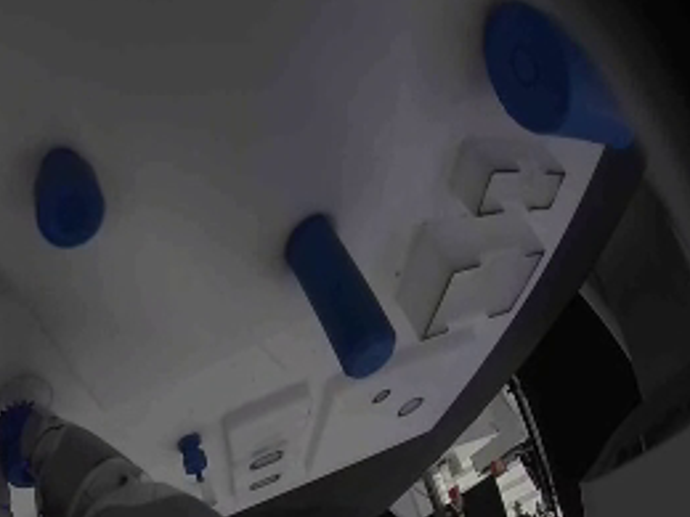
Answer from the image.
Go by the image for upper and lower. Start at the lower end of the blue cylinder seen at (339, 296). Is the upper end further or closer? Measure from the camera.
further
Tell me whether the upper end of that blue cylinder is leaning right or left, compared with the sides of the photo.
left
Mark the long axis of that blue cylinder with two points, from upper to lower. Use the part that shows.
(295, 226) and (378, 370)
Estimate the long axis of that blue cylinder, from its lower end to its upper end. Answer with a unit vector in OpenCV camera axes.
[-0.53, -0.67, 0.52]
